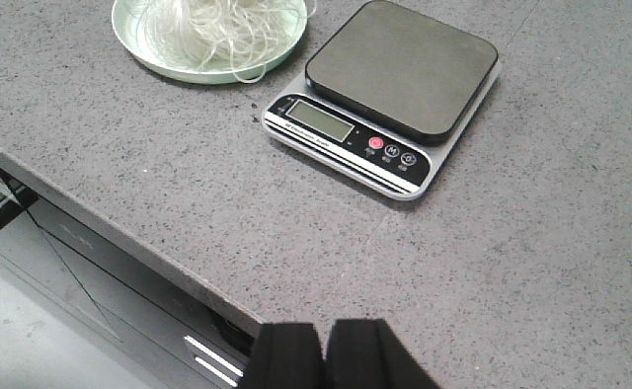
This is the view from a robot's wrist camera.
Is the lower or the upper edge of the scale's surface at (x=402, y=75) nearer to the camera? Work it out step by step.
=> Normal (right, down, forward): (0.08, -0.59, -0.80)
Result: the lower edge
